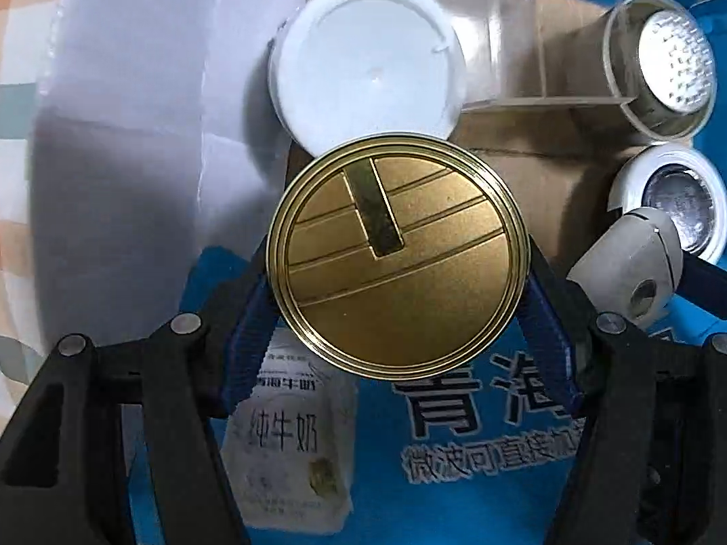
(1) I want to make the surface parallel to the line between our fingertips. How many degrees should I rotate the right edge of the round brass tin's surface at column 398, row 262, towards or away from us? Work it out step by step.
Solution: Normal (right, down, forward): (-0.02, 0.17, -0.99)
Line between the fingertips: (1.00, 0.01, -0.06)
Result: turn it 2° towards us
